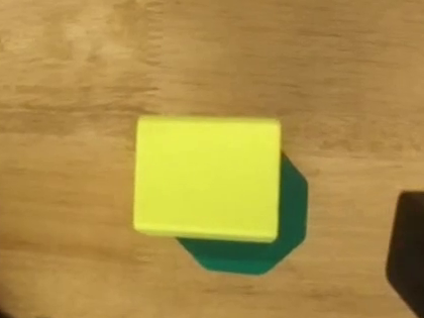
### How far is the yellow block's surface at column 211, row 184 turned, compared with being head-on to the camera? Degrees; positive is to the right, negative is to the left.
-4

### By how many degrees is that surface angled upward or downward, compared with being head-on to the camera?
downward by 4°

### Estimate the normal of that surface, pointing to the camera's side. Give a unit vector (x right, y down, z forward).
(-0.06, 0.04, -1.00)

